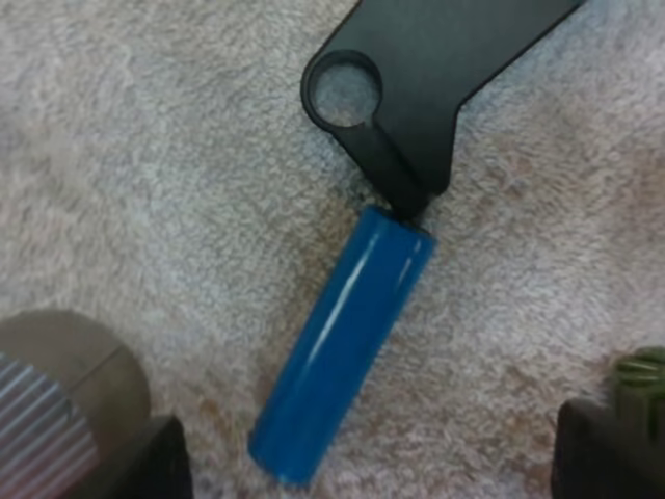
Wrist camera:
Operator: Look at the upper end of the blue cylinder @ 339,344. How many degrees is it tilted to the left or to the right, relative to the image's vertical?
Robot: To the right by 26°
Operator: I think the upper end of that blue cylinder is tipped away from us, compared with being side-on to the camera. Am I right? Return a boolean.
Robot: False
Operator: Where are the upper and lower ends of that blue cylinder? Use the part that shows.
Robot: 401,219 and 272,477
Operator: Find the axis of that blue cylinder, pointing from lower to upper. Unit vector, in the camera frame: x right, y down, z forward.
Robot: (0.43, -0.89, -0.17)
